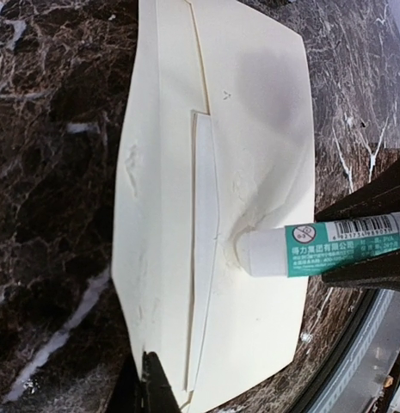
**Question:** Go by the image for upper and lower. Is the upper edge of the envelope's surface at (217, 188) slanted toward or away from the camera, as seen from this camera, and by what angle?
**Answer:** toward by 2 deg

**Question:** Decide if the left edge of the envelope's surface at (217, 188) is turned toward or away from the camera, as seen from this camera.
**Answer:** toward

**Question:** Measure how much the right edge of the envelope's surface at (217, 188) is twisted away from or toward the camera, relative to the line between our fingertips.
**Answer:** away by 27 deg

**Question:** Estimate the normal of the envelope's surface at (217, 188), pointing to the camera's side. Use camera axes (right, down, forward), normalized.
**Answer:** (0.63, 0.07, -0.77)

